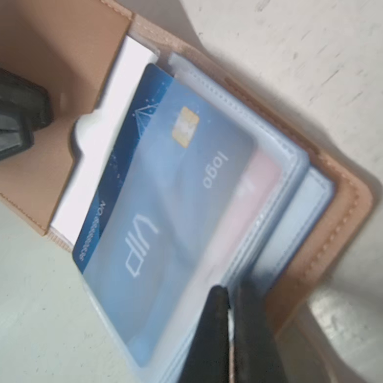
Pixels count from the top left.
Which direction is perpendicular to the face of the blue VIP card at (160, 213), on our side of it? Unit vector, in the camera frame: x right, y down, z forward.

x=-0.56, y=0.15, z=-0.81

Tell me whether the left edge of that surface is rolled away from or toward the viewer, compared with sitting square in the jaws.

away

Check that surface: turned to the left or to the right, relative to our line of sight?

left

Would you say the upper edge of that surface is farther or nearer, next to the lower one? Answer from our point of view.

nearer

